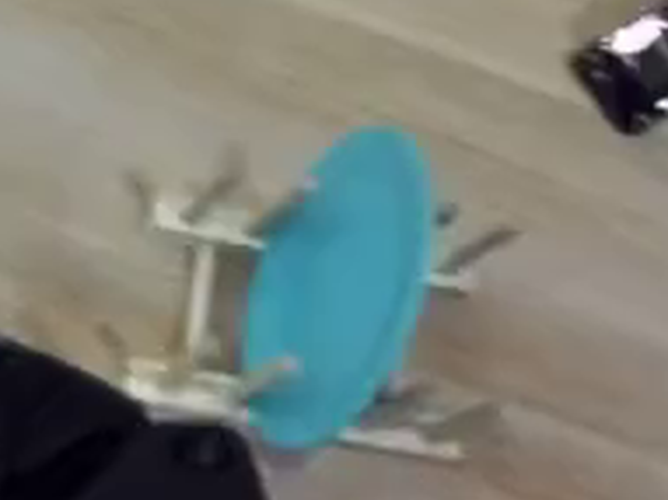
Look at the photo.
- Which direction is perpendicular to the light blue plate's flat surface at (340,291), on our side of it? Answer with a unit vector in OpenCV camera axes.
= x=-0.85, y=-0.28, z=-0.44
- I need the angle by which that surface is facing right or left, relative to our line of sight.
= 62 degrees left
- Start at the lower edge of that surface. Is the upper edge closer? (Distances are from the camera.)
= nope
